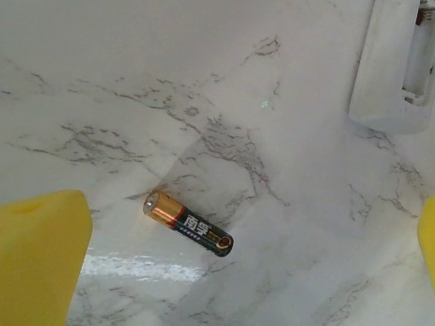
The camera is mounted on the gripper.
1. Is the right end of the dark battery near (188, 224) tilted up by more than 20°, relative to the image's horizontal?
no
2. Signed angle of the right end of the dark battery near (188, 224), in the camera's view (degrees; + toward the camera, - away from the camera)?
-31
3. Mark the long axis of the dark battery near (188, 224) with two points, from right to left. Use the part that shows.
(231, 249) and (146, 198)
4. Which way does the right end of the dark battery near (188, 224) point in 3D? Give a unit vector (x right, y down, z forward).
x=0.71, y=0.52, z=0.48
